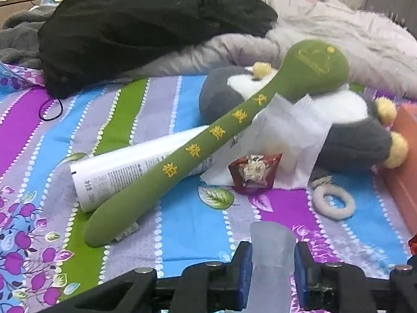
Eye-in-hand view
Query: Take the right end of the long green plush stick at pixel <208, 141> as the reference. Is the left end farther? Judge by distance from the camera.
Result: nope
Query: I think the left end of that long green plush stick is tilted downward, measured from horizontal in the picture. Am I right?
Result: yep
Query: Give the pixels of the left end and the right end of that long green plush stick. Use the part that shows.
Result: <86, 243> and <338, 47>
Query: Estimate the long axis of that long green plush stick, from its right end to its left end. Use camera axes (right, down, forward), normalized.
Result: [-0.74, 0.60, -0.31]
